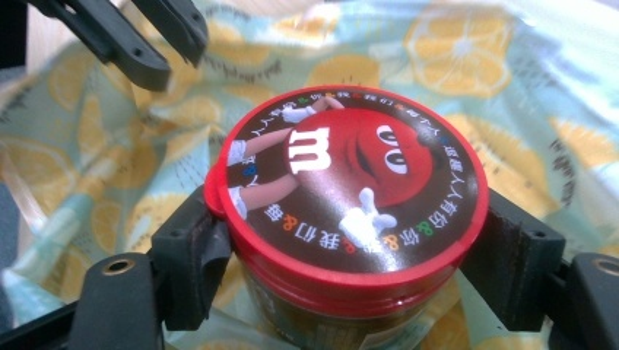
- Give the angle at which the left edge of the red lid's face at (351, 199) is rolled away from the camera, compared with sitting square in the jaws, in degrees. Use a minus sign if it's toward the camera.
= -1
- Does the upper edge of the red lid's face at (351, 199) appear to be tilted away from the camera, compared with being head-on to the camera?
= Yes
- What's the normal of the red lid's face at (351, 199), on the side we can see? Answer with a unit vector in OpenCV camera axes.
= [0.02, -0.63, -0.78]
